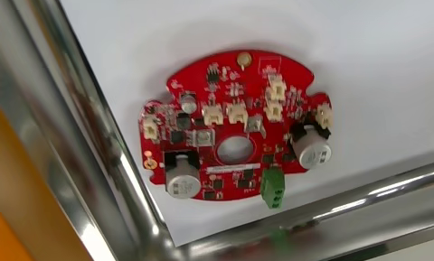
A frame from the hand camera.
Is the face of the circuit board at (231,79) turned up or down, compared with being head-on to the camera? down
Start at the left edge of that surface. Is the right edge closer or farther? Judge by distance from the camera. farther
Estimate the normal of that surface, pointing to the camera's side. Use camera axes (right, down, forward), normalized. [0.16, 0.61, -0.77]
